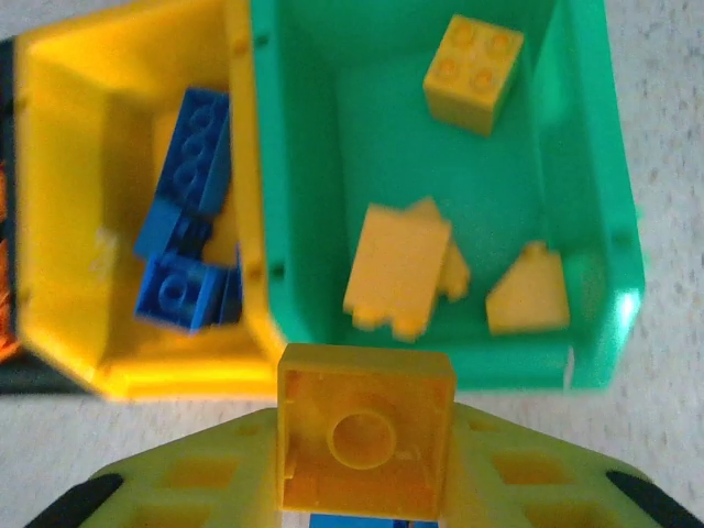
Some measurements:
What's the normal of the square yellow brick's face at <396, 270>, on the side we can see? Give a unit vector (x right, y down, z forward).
[-0.24, -0.03, -0.97]
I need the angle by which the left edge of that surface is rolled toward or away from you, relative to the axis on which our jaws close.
Away from me by 13 degrees
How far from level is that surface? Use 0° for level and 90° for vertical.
1 degree
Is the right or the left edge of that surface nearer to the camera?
The right edge
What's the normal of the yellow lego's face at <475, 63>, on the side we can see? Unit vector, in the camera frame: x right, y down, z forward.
[-0.29, 0.01, -0.96]
